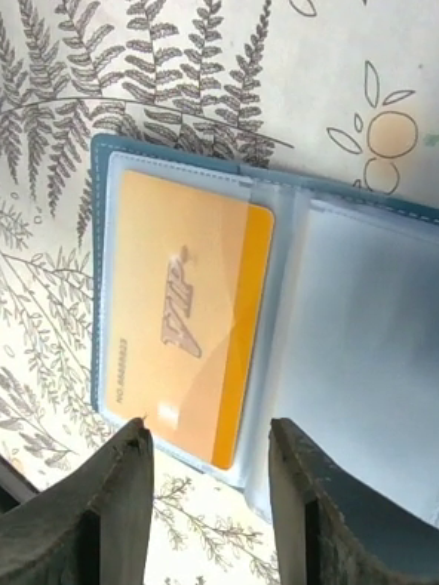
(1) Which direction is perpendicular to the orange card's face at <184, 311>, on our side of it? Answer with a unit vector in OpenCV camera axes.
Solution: [-0.58, 0.22, -0.79]
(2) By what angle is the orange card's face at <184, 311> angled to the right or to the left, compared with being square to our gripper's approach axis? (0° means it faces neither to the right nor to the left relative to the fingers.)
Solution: 39° left
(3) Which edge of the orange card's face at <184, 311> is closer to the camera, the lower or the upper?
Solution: upper
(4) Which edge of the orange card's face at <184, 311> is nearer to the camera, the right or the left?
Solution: right
